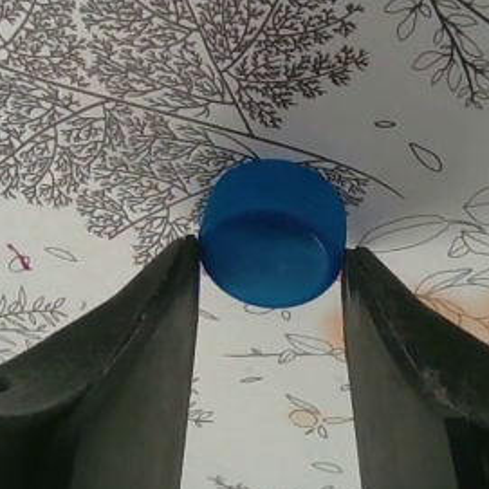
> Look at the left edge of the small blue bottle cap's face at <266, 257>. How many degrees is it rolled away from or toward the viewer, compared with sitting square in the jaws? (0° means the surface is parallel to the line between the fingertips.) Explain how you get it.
Normal (right, down, forward): (-0.12, 0.58, -0.81)
Line between the fingertips: (1.00, 0.01, -0.05)
Result: 4 degrees away.
